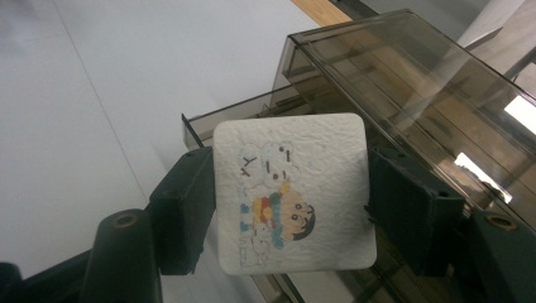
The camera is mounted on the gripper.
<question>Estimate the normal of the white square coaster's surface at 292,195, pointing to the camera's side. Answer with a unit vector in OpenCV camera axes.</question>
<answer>[0.02, -0.15, -0.99]</answer>
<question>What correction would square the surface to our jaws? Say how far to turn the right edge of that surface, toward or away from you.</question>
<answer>0 degrees</answer>
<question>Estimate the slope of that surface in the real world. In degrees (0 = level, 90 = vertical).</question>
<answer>26 degrees</answer>
